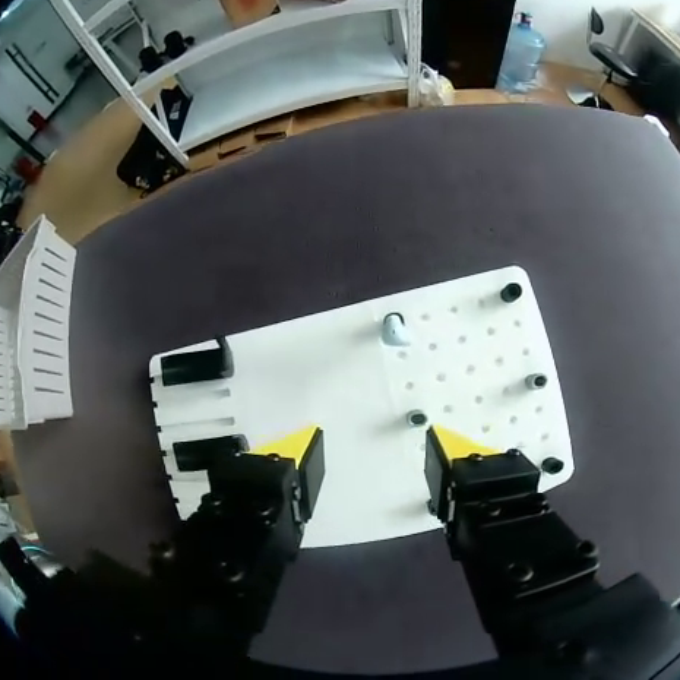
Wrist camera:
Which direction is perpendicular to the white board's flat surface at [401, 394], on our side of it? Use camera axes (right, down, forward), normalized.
x=-0.18, y=-0.15, z=-0.97
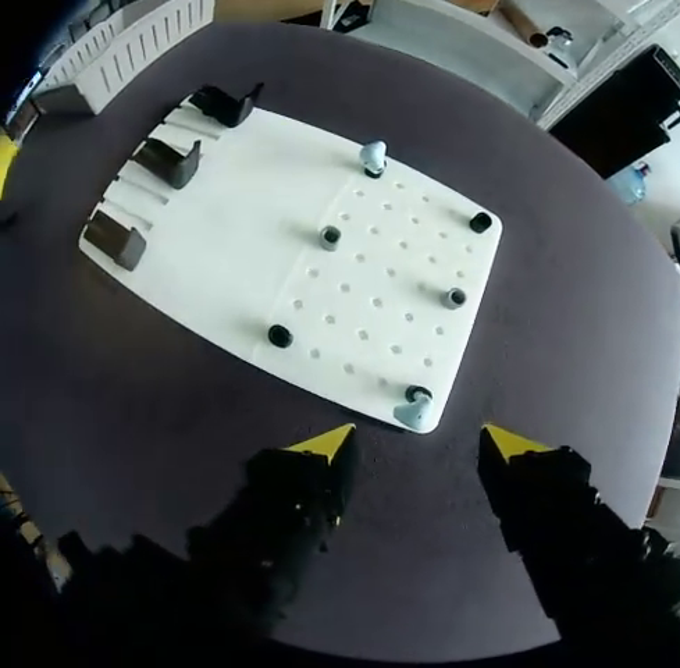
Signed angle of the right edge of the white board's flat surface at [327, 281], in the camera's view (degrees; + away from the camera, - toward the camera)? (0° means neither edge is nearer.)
2
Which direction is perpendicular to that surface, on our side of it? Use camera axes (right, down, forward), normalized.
x=0.07, y=-0.11, z=-0.99
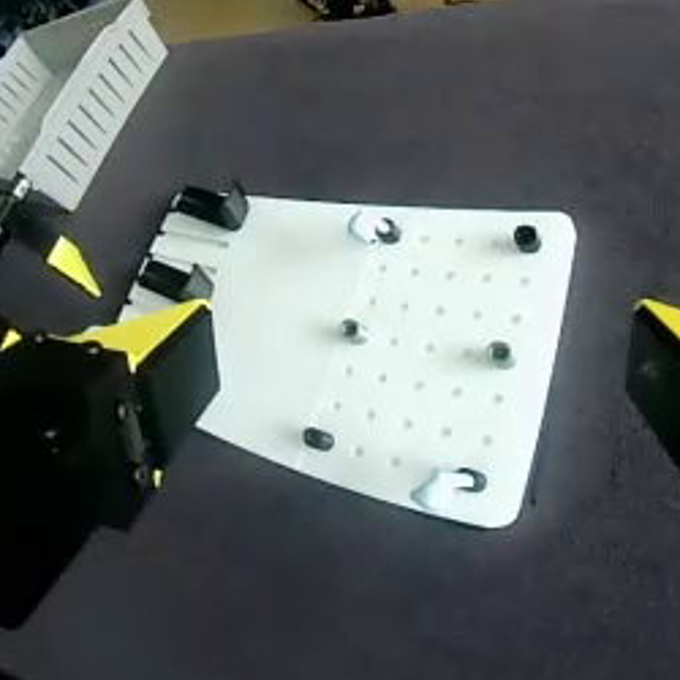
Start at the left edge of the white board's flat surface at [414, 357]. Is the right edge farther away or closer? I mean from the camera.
closer
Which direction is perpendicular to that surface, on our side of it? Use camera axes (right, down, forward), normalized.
x=-0.49, y=-0.32, z=-0.81
